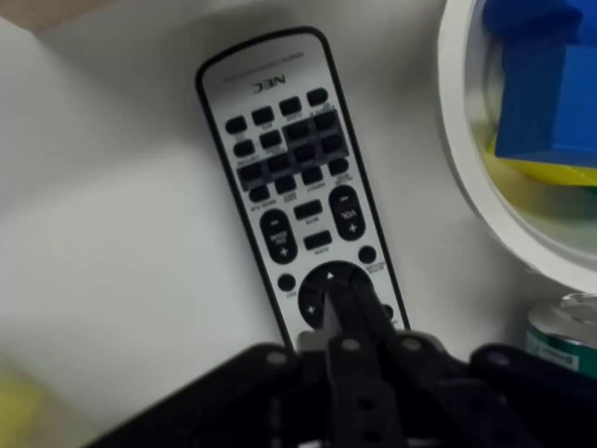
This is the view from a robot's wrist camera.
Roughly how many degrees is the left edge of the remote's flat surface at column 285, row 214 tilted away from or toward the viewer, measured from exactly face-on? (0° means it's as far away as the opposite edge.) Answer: toward the viewer by 7°
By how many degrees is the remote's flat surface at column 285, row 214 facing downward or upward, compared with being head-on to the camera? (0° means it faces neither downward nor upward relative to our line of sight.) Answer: downward by 10°
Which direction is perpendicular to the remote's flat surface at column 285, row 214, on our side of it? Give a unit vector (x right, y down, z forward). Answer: (0.14, 0.18, -0.97)
